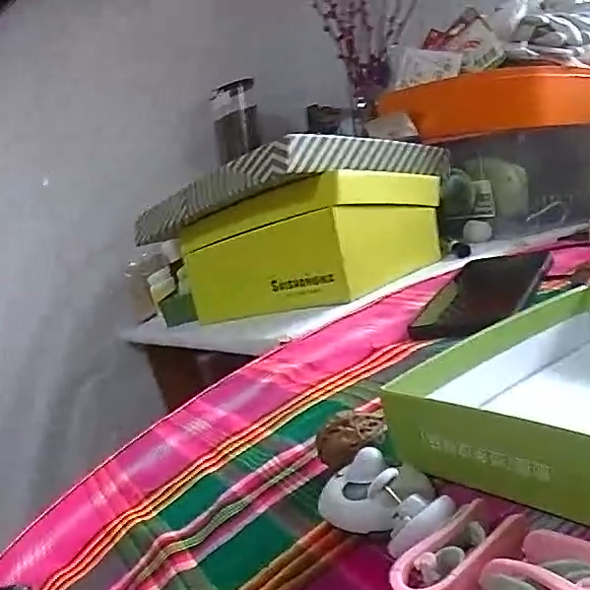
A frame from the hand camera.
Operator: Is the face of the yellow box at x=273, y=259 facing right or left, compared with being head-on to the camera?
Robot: Left
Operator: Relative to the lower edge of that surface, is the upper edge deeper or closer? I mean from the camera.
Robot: Closer
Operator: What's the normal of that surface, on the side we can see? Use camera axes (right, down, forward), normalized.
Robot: (-0.72, 0.31, -0.62)
